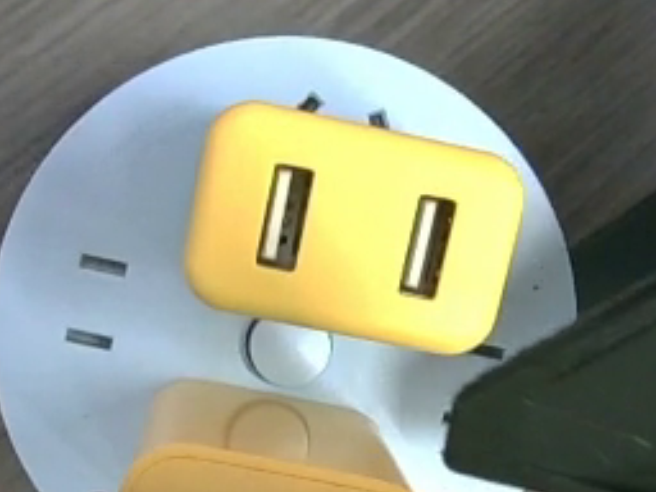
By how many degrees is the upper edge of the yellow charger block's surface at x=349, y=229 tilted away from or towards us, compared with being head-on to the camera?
0 degrees
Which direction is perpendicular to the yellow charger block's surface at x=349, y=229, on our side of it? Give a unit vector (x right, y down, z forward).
(-0.01, 0.02, -1.00)
